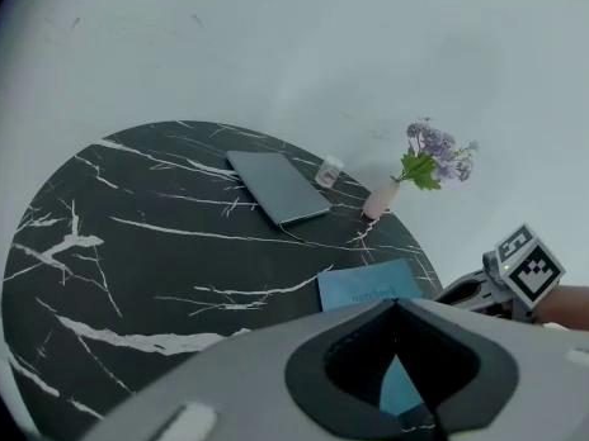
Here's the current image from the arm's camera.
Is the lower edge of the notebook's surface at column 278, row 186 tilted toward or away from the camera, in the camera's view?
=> Toward the camera
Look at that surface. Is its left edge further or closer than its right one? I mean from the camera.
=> Closer
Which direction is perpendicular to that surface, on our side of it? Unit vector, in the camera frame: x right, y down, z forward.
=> x=0.32, y=-0.71, z=-0.63
